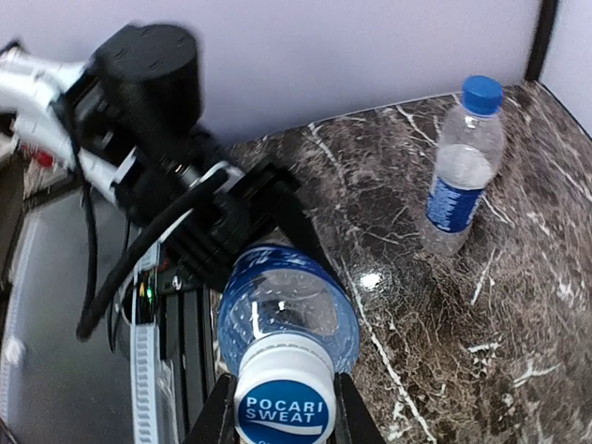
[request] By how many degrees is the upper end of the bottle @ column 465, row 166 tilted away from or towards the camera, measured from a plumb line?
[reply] away from the camera by 6°
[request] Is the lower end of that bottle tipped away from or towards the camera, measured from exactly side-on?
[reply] away from the camera
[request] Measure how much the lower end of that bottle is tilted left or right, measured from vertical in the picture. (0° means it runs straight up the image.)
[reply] left by 16°
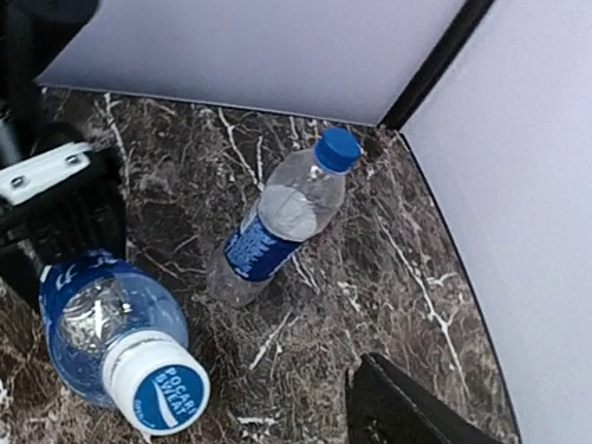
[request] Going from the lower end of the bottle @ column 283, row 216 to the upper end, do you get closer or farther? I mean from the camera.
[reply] closer
